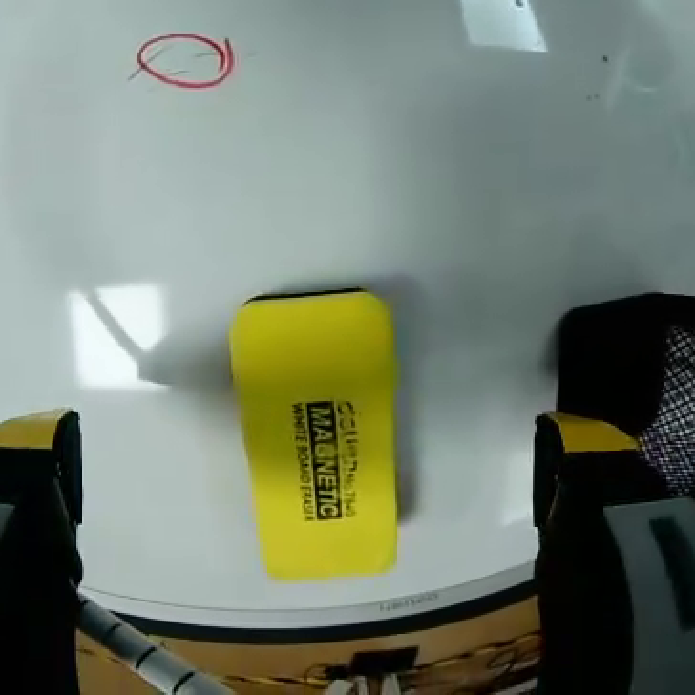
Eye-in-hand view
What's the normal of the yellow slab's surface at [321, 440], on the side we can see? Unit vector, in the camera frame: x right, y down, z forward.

x=0.09, y=0.19, z=-0.98

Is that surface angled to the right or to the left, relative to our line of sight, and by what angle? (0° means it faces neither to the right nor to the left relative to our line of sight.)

right by 2°

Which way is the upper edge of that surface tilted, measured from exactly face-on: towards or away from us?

towards

